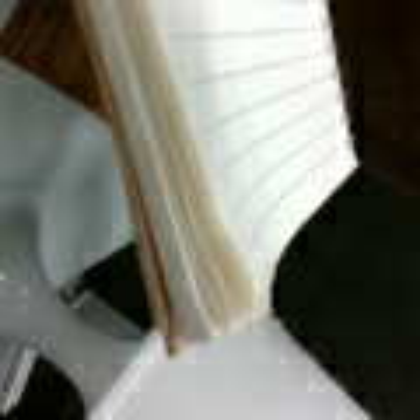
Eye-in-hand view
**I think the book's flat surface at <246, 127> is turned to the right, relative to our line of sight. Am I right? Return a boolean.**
true

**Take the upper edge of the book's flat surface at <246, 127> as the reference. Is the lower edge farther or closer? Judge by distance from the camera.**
closer

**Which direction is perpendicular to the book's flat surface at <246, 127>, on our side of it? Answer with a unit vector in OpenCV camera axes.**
x=0.88, y=-0.11, z=-0.46

